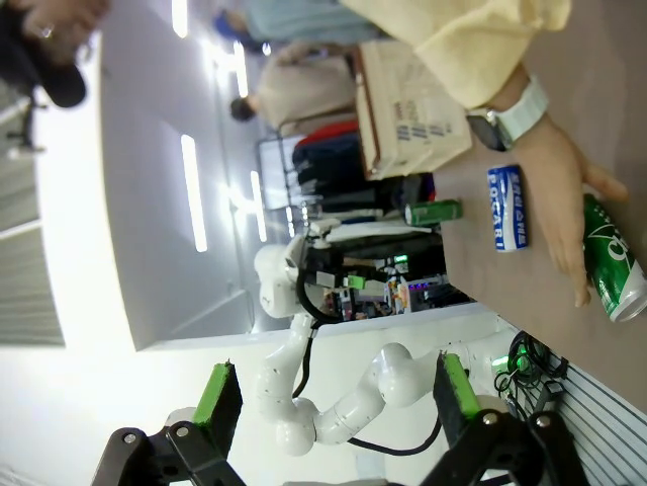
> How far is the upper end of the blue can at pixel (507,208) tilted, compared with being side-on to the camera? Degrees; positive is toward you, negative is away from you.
2
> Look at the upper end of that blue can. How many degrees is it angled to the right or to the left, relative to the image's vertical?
8° to the left
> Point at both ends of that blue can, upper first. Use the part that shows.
(500,166) and (512,250)
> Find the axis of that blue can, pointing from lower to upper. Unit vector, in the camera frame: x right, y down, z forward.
(-0.16, -0.99, -0.05)
